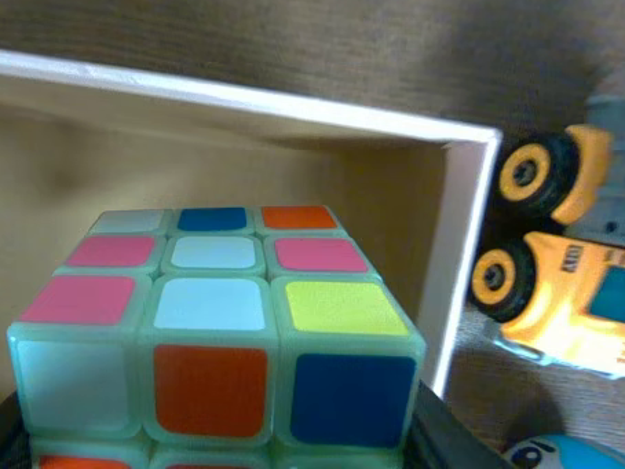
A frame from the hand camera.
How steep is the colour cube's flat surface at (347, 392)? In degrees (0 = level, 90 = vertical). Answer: 16 degrees
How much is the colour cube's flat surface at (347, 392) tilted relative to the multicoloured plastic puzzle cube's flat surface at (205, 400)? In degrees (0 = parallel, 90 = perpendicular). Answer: 1 degree
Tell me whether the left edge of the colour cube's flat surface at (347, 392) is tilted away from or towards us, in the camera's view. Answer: Towards us
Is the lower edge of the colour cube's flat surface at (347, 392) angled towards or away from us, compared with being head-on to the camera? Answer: Away from us
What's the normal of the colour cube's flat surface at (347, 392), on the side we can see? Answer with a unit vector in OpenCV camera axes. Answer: x=0.17, y=0.39, z=-0.91
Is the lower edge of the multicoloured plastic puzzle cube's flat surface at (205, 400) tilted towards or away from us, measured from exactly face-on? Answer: Away from us
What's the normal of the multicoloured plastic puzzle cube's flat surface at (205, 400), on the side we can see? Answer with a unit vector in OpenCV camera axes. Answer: x=0.19, y=0.38, z=-0.91
